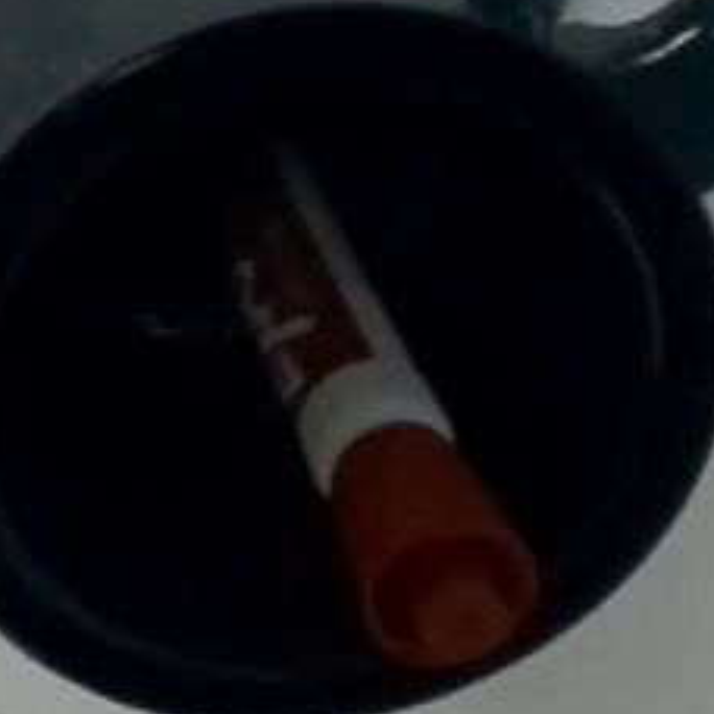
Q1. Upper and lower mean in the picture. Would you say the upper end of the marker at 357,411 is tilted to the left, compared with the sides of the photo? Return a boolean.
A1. true

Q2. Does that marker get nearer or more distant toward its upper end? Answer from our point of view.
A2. more distant

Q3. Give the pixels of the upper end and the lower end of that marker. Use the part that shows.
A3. 241,171 and 477,661

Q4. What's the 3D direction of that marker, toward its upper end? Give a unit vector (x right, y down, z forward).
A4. (-0.28, -0.57, 0.78)

